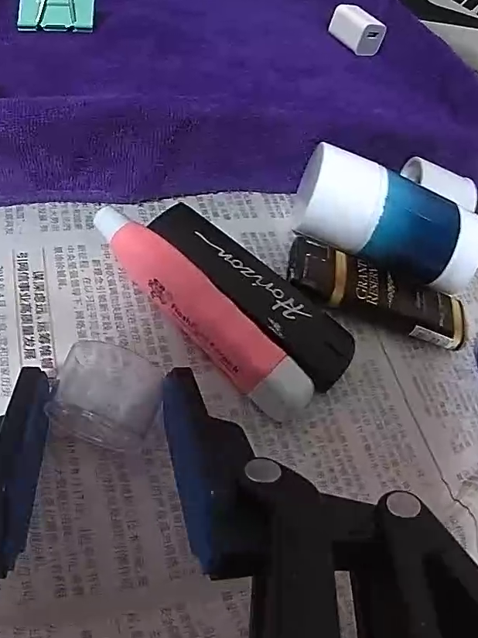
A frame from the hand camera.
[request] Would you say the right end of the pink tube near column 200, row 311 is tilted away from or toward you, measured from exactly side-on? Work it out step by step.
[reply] Ends: right column 300, row 411; left column 98, row 212
Axis, left to right (right, down, forward): [0.71, 0.68, -0.15]
Result: Toward me.
